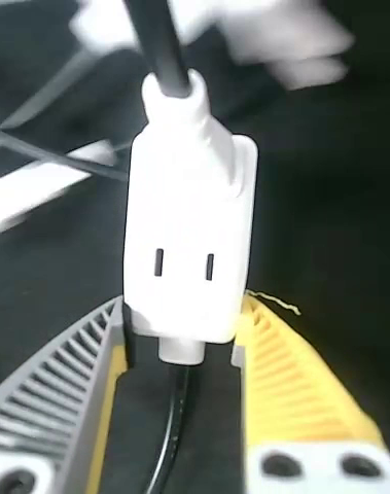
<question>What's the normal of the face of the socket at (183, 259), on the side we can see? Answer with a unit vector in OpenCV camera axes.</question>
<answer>x=-0.14, y=0.19, z=-0.97</answer>
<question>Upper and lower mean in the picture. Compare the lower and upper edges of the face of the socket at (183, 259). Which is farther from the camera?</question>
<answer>the lower edge</answer>
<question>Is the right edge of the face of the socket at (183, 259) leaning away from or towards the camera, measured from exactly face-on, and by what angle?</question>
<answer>9° towards the camera</answer>
